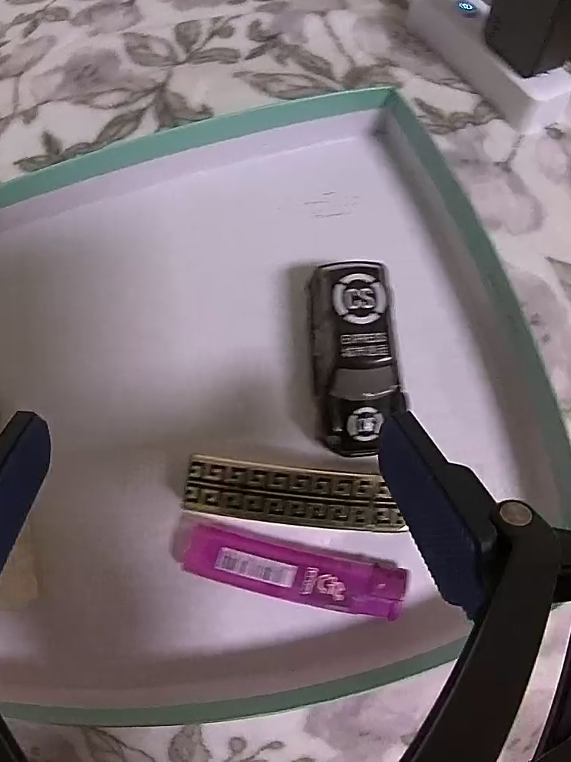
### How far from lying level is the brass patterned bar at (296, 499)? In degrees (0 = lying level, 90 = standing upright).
0°

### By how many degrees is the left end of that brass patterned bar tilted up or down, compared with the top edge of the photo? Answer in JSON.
{"direction": "up", "degrees": 8}

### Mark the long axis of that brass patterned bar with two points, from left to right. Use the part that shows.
(184, 479) and (409, 511)

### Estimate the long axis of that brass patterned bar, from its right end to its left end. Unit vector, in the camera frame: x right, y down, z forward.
(-0.99, -0.15, 0.04)

